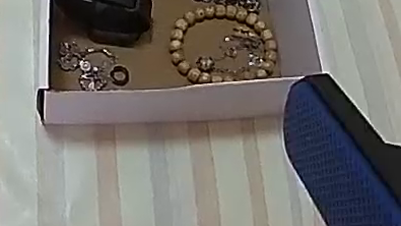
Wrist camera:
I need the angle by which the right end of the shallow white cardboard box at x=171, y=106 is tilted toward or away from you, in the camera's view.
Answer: 9 deg away from me
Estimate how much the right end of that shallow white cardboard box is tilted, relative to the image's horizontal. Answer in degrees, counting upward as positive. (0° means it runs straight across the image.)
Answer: 4
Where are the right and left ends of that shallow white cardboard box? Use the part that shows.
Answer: x=305, y=93 and x=36, y=112
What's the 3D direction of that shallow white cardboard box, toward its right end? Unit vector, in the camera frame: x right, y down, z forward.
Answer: (0.98, -0.06, 0.20)
